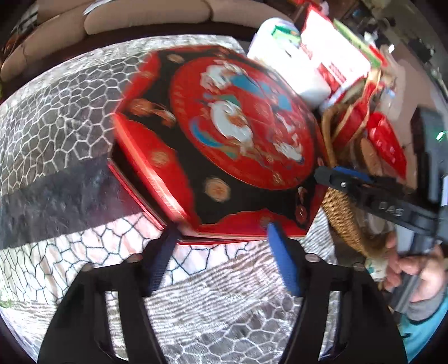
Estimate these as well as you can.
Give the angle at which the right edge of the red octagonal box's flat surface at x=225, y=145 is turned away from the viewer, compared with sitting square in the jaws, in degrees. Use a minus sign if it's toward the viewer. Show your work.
Normal (right, down, forward): (0.44, -0.32, -0.84)
Line between the fingertips: (1.00, 0.01, 0.02)
Result: 25
